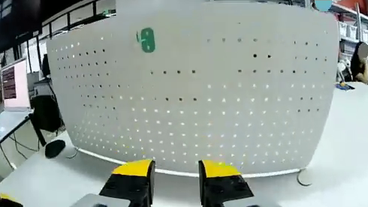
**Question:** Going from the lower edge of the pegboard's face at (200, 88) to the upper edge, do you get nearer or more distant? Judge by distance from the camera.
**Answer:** nearer

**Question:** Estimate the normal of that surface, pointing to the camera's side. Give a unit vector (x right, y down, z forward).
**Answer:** x=-0.20, y=0.40, z=-0.90

